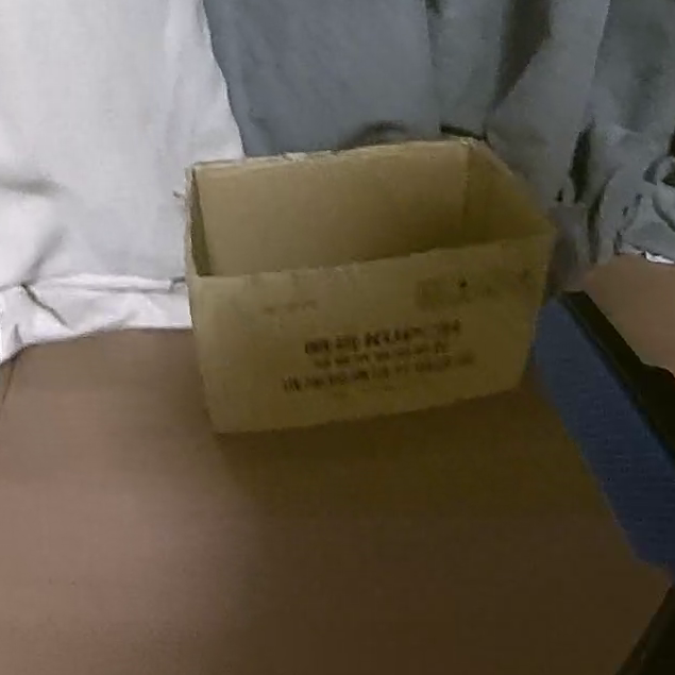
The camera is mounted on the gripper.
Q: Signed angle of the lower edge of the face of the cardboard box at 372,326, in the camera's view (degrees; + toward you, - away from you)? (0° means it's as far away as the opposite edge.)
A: -44
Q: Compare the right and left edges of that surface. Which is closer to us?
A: The left edge
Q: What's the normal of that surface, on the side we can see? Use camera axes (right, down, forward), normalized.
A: (0.17, 0.70, -0.70)
